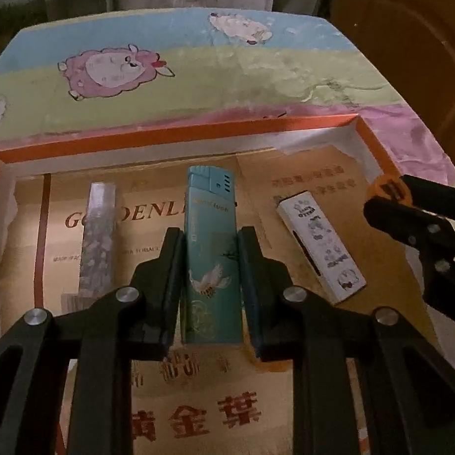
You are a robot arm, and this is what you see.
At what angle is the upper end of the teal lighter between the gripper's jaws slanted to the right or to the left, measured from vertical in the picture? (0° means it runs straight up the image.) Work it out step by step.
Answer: Ends: upper (208,165); lower (213,344)
Result: To the left by 2 degrees.
